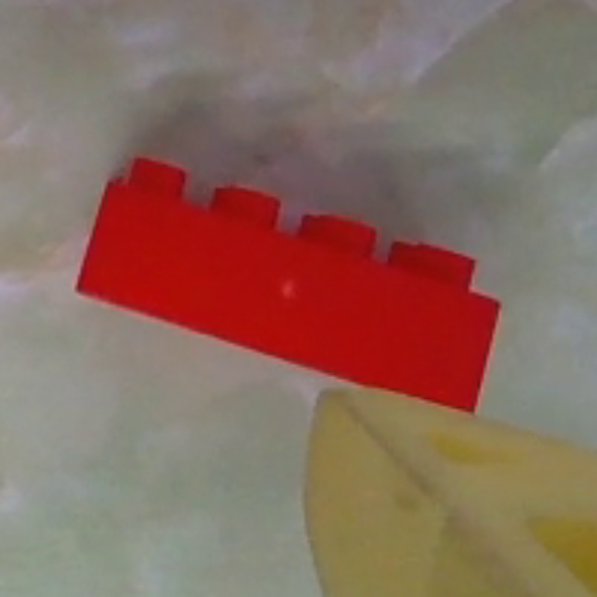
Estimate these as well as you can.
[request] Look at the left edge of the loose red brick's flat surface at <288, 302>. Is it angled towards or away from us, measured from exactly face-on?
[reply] Towards us.
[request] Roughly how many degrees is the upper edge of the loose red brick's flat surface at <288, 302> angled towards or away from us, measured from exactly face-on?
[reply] Towards us by 5°.
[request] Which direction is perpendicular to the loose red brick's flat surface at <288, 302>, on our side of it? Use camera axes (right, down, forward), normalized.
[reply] x=0.16, y=0.08, z=-0.98
